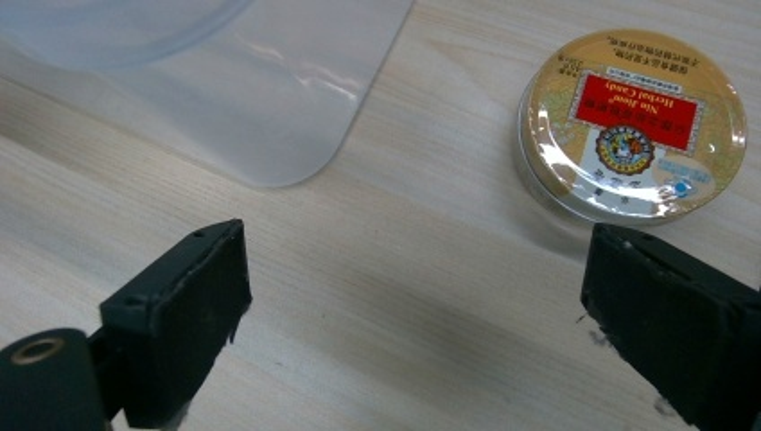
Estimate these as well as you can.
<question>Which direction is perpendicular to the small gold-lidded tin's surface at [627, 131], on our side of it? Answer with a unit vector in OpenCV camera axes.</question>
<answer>[-0.08, -0.22, -0.97]</answer>
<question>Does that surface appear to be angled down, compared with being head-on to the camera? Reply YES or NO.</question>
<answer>NO</answer>
